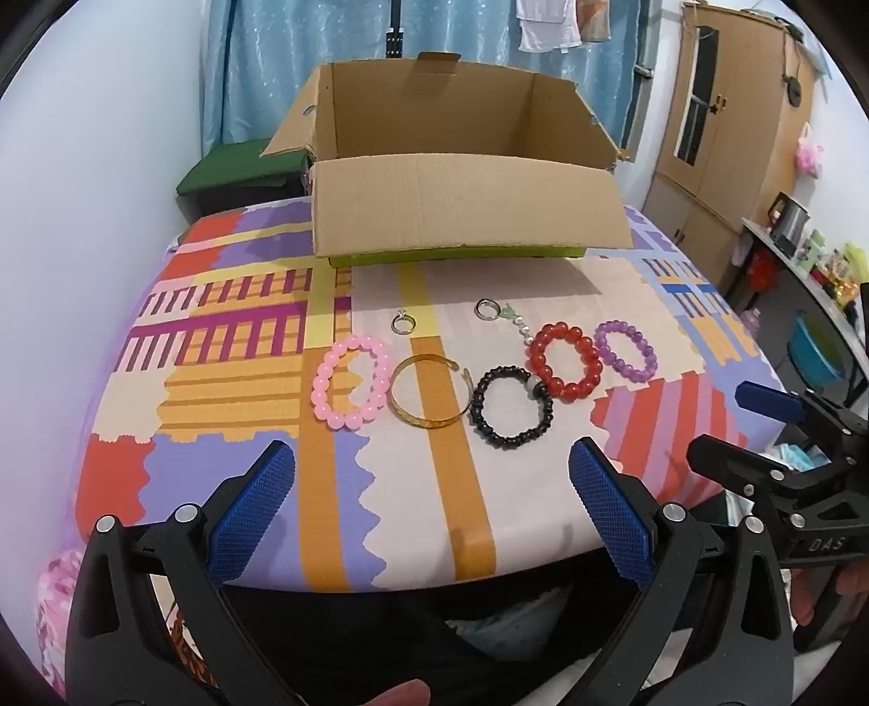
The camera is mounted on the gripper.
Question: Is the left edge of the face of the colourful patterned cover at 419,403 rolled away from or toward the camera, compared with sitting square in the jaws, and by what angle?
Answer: Toward the camera by 2 deg

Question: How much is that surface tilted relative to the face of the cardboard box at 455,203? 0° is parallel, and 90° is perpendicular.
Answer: 37 deg

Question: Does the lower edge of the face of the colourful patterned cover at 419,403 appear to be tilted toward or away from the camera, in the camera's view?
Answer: Toward the camera

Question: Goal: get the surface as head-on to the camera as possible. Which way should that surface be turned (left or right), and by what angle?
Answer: Turn it left by 1 deg

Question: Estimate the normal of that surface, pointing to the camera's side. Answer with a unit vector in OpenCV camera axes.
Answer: x=0.06, y=-0.64, z=-0.77

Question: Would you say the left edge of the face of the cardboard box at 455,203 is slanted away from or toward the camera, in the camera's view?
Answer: Toward the camera

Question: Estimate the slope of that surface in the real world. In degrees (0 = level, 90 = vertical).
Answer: 37 deg

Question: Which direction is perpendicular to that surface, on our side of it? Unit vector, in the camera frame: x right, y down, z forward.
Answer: x=0.14, y=-0.05, z=-0.99

